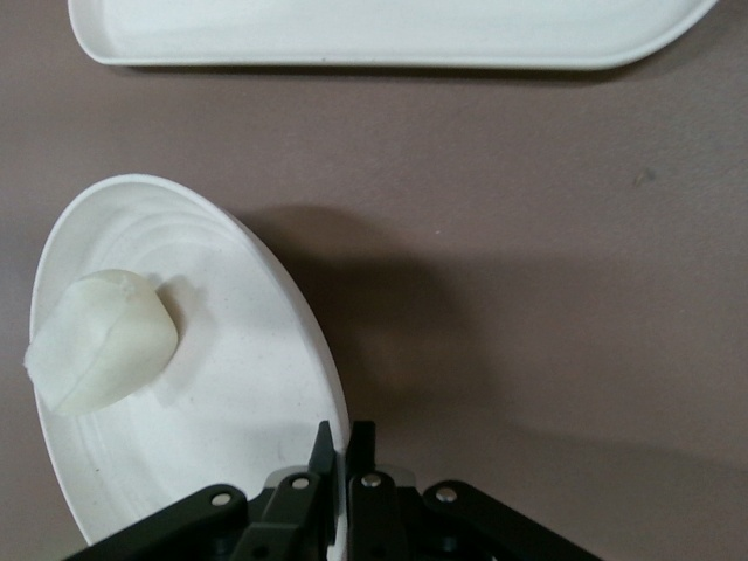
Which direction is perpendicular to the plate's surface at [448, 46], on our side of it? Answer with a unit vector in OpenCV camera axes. (-0.44, 0.12, -0.89)
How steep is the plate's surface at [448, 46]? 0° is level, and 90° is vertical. 1°
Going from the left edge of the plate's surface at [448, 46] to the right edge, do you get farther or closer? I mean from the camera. Closer
